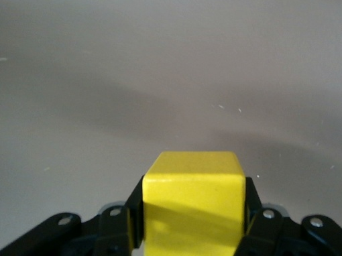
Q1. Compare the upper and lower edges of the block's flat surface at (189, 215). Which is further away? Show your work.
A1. Normal (right, down, forward): [-0.12, 0.14, -0.98]
Result: Lower

